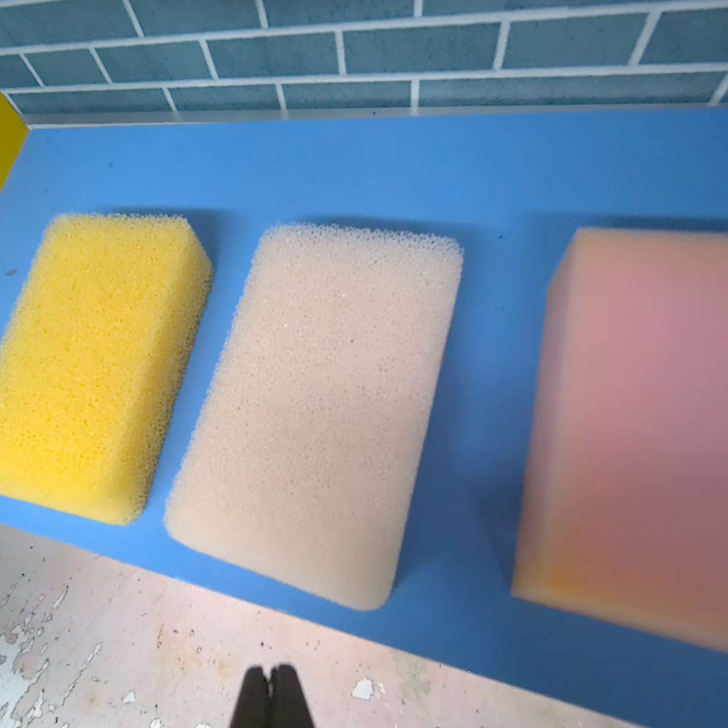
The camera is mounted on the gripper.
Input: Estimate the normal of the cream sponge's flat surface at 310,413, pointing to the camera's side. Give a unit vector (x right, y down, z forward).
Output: (-0.08, -0.42, -0.91)
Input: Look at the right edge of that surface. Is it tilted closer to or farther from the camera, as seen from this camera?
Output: closer
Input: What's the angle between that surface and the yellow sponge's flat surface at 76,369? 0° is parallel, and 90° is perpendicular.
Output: 2°
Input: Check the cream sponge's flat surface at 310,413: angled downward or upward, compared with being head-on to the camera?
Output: up
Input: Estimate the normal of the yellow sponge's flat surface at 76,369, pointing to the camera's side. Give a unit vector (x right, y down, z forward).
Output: (-0.06, -0.44, -0.90)
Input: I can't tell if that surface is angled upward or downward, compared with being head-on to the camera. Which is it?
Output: up
